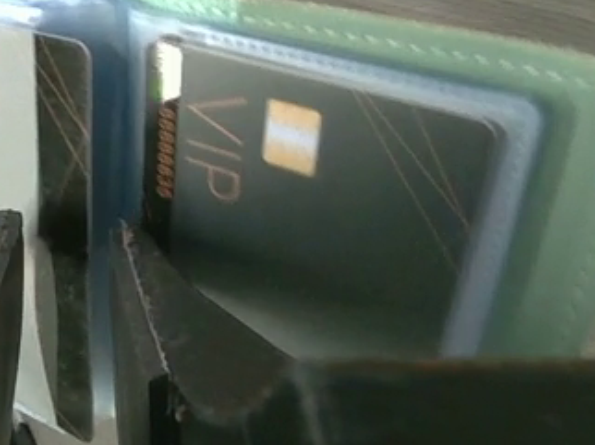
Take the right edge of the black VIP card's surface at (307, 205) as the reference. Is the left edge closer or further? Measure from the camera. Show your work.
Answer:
Normal (right, down, forward): x=-0.40, y=0.39, z=-0.83
Result: further
